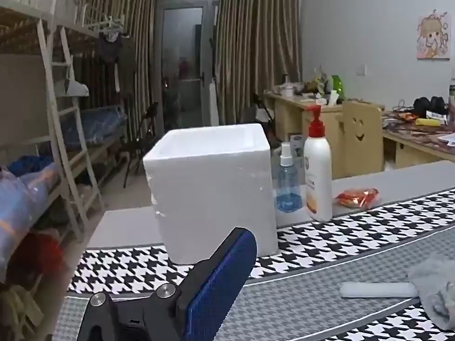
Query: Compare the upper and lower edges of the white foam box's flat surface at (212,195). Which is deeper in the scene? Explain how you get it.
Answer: Normal (right, down, forward): [-0.02, 0.33, -0.94]
Result: lower
